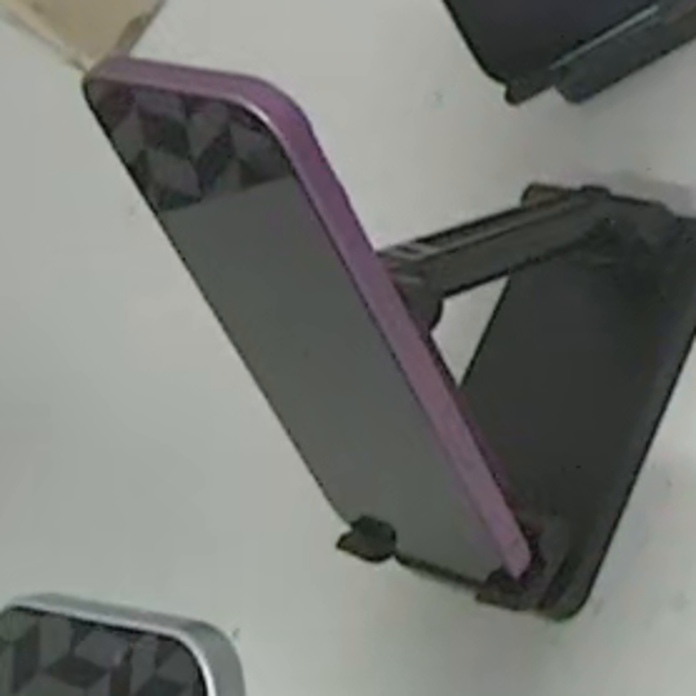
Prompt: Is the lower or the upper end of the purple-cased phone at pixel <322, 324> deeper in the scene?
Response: lower

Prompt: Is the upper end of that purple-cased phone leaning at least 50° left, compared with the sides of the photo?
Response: no

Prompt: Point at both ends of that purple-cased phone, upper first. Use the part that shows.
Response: <145, 39> and <492, 597>

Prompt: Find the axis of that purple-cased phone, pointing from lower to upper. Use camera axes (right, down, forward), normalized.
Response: (-0.48, -0.76, -0.44)

